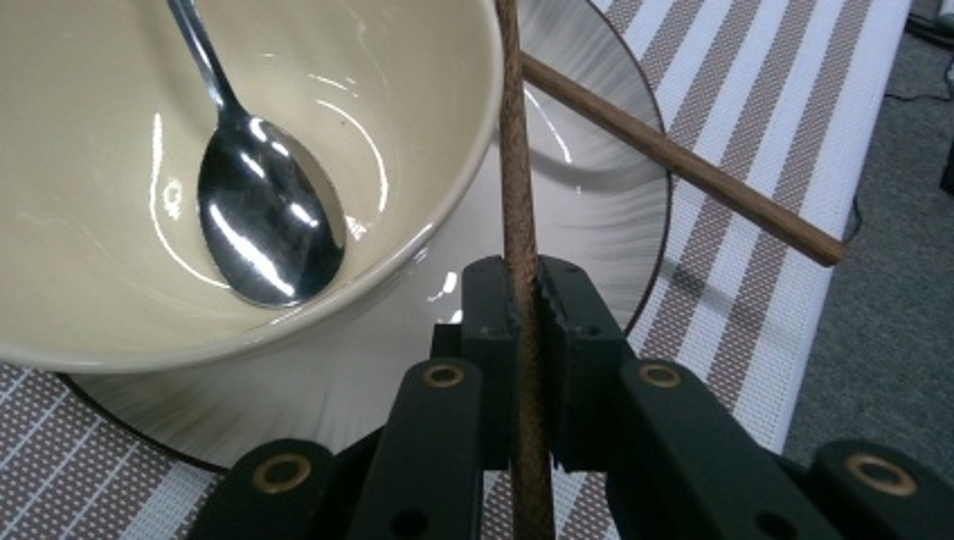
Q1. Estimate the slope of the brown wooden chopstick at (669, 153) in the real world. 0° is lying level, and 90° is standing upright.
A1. 0 degrees

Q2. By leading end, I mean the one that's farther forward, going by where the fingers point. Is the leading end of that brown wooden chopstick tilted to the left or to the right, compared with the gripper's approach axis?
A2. Left

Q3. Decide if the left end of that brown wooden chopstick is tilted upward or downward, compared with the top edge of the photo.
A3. Up

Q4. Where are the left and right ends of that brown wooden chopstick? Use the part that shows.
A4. (518, 62) and (841, 259)

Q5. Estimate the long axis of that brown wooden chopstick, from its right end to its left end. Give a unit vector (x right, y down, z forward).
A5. [-0.83, -0.55, 0.10]

